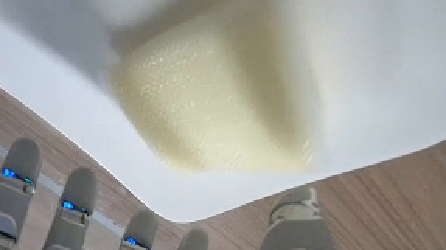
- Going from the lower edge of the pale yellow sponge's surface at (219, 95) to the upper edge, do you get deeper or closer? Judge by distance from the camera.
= Closer
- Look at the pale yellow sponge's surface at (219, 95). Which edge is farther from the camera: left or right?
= Left
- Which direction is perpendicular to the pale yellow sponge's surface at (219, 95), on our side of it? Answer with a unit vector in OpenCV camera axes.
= (-0.21, 0.67, -0.71)
